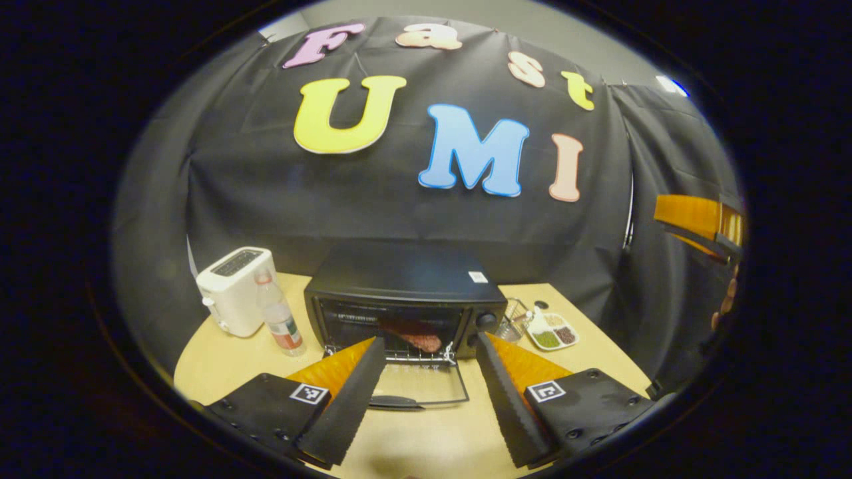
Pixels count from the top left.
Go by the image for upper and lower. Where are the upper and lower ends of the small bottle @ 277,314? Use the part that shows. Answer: 261,270 and 299,355
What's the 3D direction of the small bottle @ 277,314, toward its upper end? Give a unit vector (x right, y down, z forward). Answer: (-0.01, -0.97, -0.24)
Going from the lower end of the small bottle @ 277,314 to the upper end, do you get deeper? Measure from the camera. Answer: Nope.
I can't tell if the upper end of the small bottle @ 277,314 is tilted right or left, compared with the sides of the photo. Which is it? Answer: Left.
